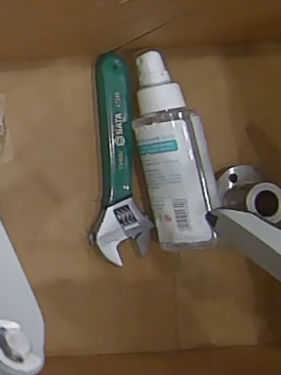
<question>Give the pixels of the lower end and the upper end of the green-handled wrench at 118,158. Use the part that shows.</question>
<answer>123,266 and 110,52</answer>
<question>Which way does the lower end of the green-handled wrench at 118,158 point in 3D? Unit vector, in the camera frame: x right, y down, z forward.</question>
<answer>[0.03, 1.00, 0.02]</answer>
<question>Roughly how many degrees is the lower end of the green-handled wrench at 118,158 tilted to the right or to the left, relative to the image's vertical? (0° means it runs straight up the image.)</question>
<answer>4° right</answer>
